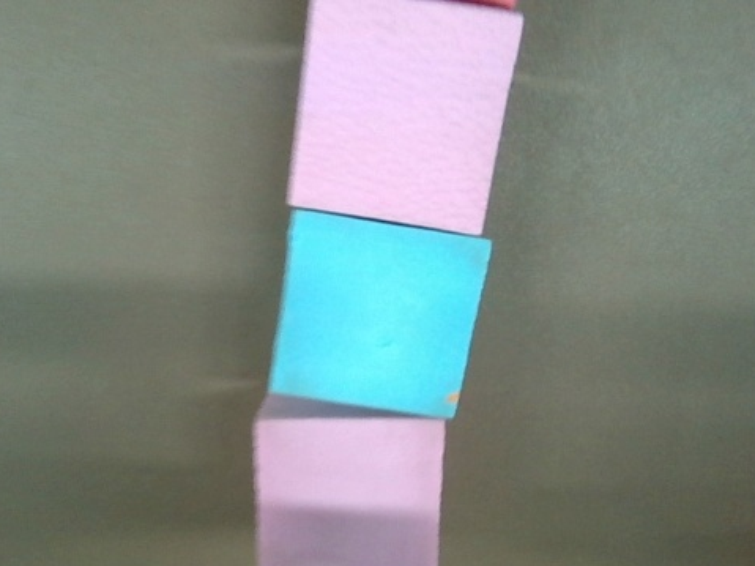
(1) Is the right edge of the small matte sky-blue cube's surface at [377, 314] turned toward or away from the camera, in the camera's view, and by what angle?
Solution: 2° away from the camera
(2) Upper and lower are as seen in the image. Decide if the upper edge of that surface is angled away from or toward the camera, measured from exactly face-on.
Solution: Toward the camera
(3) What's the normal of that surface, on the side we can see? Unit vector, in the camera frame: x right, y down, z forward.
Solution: (0.03, 0.11, -0.99)
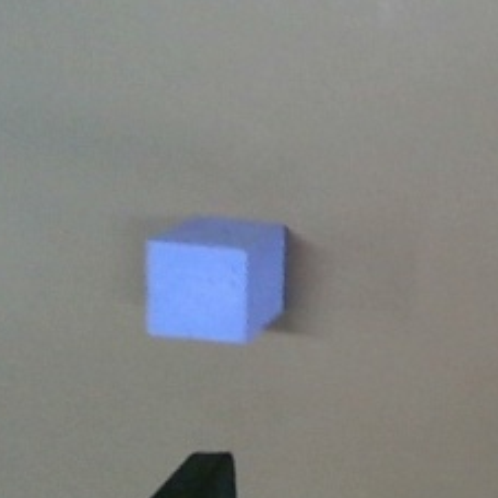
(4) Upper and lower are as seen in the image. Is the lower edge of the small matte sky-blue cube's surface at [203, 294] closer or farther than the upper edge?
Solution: Farther
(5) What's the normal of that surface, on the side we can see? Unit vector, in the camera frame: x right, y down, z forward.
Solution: (-0.37, 0.25, -0.89)
